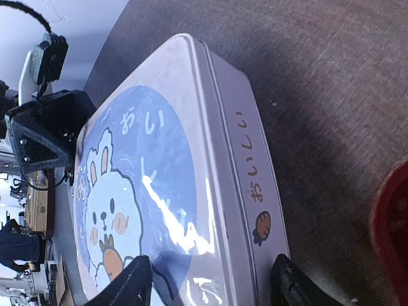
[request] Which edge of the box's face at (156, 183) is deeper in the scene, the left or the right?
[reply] Left
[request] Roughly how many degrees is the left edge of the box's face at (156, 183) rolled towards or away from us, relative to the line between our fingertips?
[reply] Away by 38°
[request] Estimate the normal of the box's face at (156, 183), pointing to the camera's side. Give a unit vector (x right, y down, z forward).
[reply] x=-0.64, y=-0.17, z=-0.75
